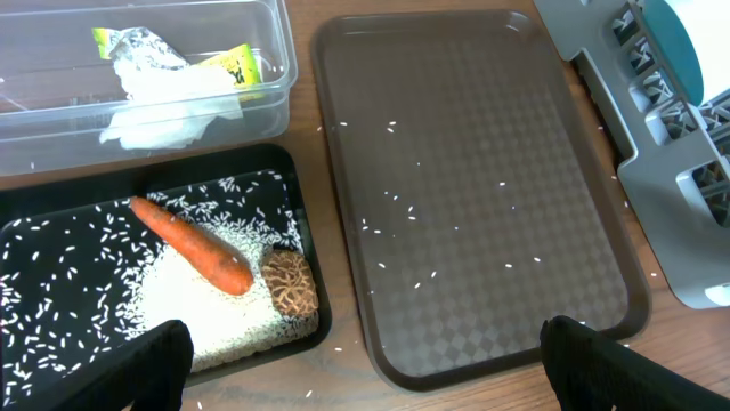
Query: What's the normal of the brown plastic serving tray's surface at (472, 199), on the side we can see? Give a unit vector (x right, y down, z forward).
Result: [0.14, -0.31, -0.94]
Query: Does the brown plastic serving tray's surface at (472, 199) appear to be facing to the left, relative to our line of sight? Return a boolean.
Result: false
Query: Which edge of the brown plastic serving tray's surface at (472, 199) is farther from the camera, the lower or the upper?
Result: the upper edge
